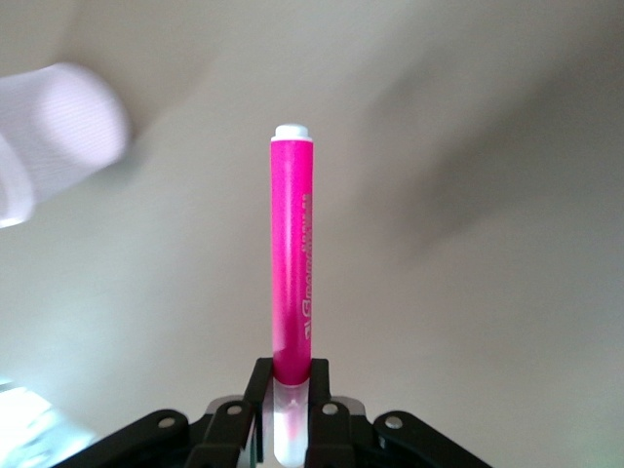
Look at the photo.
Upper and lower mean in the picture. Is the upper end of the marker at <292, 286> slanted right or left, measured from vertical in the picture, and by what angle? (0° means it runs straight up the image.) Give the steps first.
Ends: upper <292, 124>; lower <291, 466>
Result: 0°.
